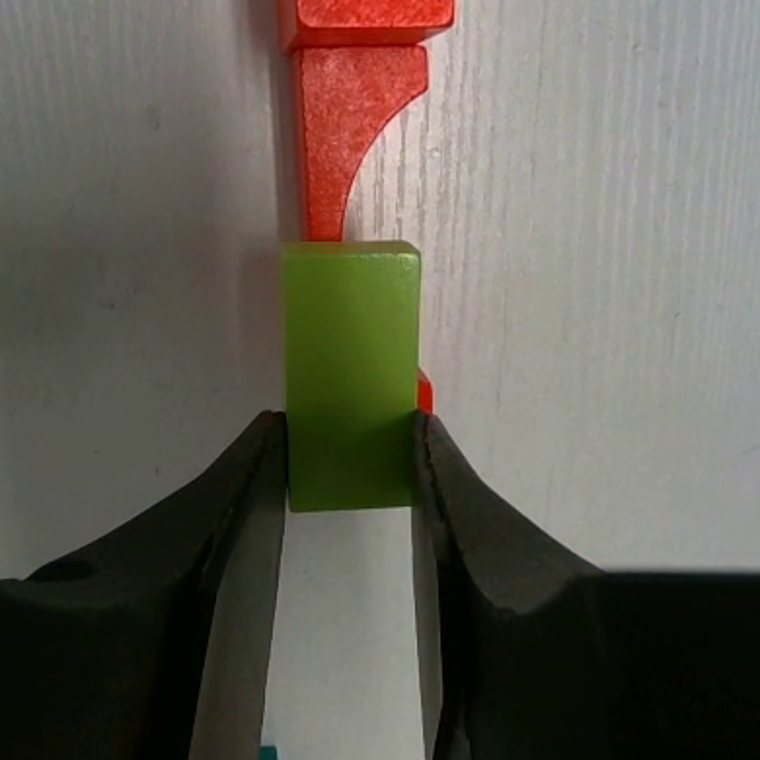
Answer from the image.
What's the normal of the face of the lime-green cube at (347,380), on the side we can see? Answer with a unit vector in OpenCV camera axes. x=0.07, y=0.31, z=-0.95
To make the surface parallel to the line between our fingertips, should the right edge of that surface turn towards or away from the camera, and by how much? Turn it 4 degrees towards the camera
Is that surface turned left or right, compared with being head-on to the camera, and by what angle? 2 degrees right
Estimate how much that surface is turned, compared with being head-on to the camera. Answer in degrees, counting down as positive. 18
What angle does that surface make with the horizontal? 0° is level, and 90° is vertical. 6 degrees
